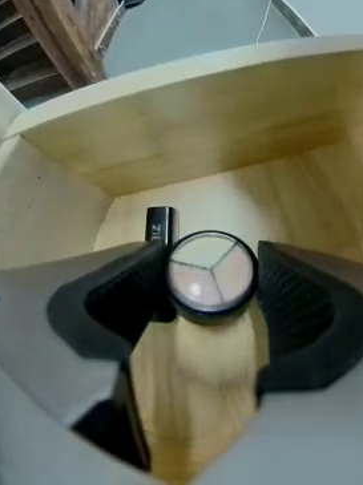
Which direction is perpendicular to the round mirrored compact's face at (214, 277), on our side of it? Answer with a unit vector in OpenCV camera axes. [-0.14, -0.23, -0.96]
